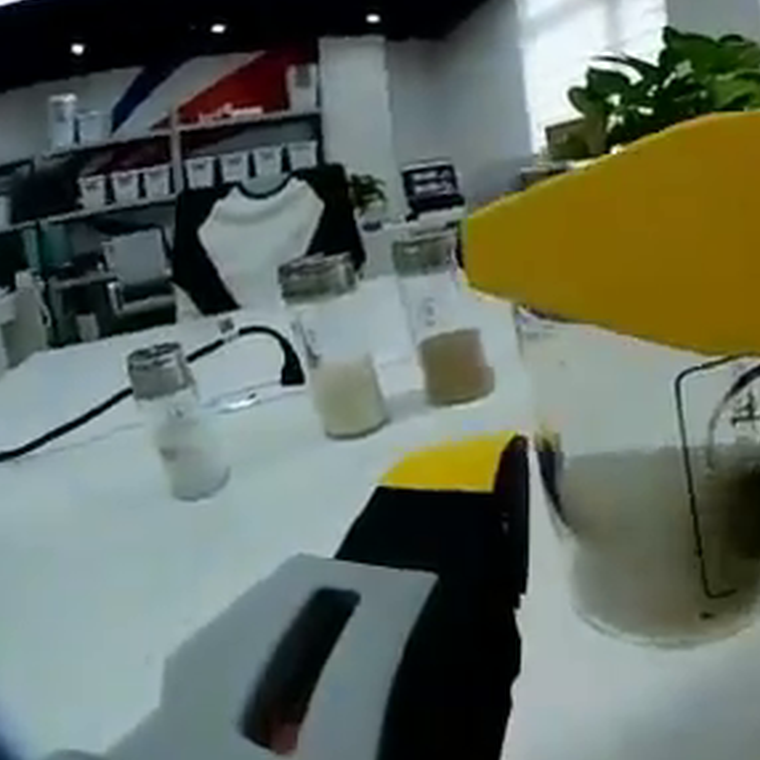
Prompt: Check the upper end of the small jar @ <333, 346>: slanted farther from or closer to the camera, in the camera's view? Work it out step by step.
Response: Ends: upper <314, 255>; lower <359, 436>
Axis, lower to upper (right, down, forward): [-0.22, -0.93, -0.30]
Result: Closer to the camera.

